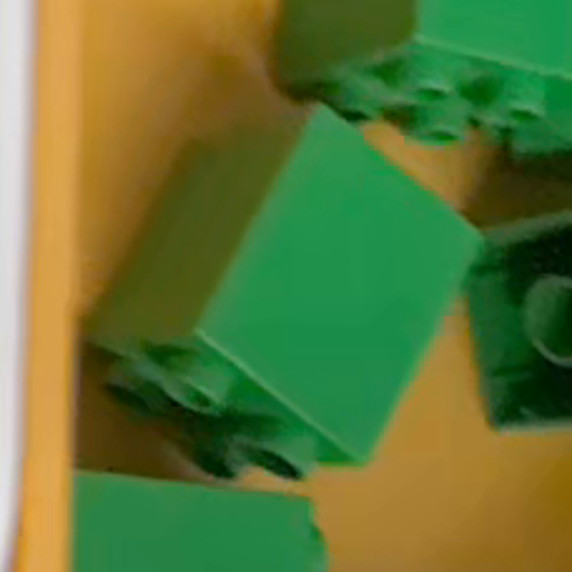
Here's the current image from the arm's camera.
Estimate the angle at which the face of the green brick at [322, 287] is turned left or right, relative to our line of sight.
right by 36 degrees
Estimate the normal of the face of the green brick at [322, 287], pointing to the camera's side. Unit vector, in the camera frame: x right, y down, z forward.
(0.57, -0.06, -0.82)
